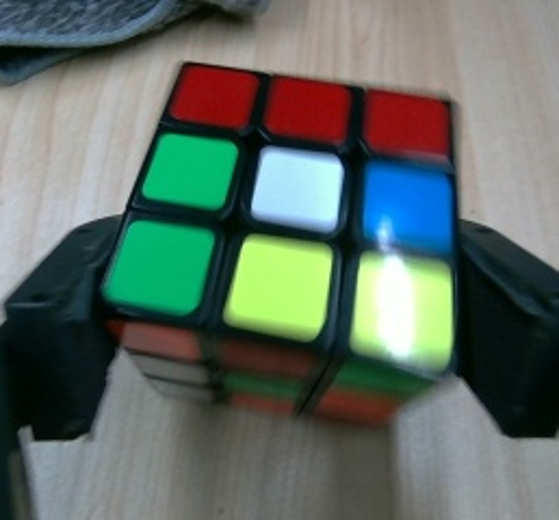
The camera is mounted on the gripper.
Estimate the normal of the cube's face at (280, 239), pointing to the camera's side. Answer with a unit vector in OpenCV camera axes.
(0.02, -0.43, -0.90)

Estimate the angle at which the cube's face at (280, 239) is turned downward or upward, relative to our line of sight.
Up by 28°.

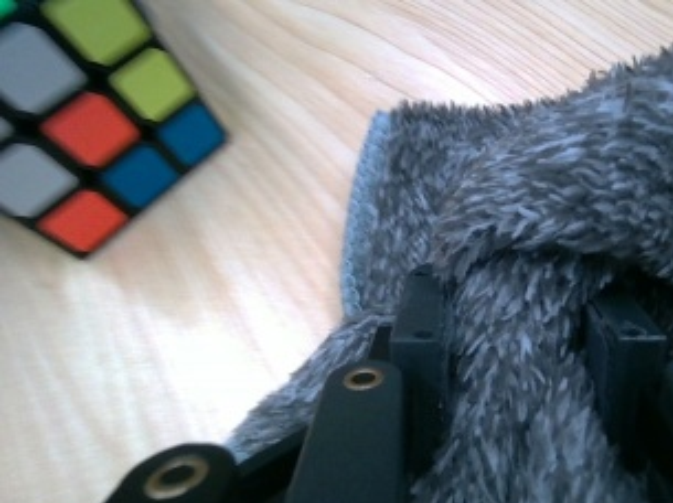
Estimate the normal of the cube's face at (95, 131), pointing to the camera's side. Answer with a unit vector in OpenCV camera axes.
(0.60, 0.43, -0.67)

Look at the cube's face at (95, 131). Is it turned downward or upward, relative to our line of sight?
Down.

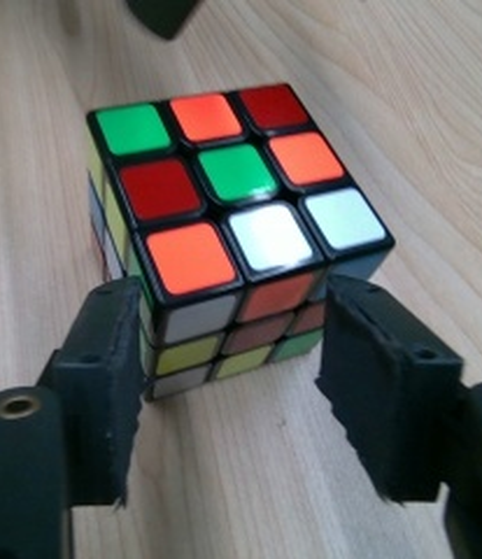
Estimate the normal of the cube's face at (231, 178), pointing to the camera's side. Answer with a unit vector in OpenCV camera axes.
(0.23, -0.46, -0.85)

